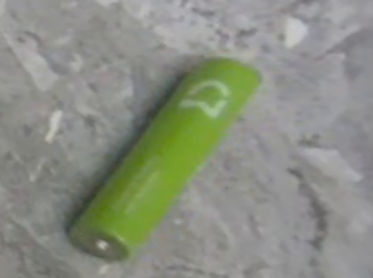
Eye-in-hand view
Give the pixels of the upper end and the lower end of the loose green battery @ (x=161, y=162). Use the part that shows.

(x=236, y=60) and (x=93, y=255)

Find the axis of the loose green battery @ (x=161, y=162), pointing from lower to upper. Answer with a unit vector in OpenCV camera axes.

[0.40, -0.73, 0.55]

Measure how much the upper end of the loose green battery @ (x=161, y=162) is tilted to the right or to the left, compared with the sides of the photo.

to the right by 36°

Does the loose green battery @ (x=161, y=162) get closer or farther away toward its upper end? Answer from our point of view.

farther away

